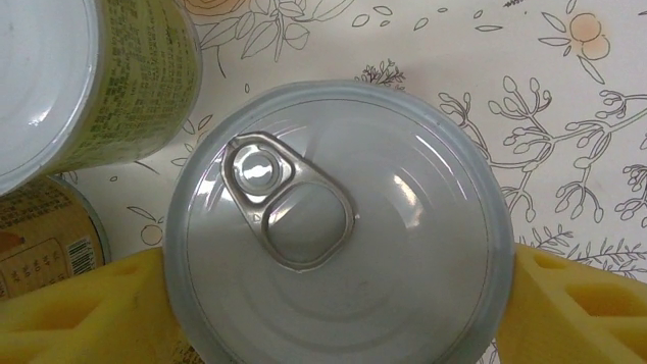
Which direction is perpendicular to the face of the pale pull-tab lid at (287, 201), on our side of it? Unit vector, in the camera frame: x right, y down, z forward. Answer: (-0.06, 0.14, -0.99)
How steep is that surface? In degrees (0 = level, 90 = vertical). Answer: 3°
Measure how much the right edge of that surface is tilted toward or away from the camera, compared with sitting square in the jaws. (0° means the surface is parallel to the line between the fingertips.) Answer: 3° toward
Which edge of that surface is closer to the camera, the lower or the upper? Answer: upper
